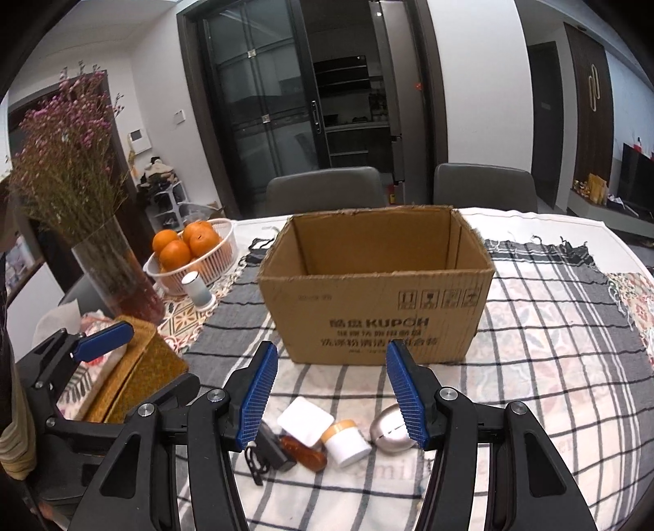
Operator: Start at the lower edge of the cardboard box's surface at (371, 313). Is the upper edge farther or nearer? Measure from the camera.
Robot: Nearer.
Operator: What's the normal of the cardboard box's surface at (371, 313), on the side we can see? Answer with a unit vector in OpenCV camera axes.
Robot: [-0.16, 0.60, -0.79]
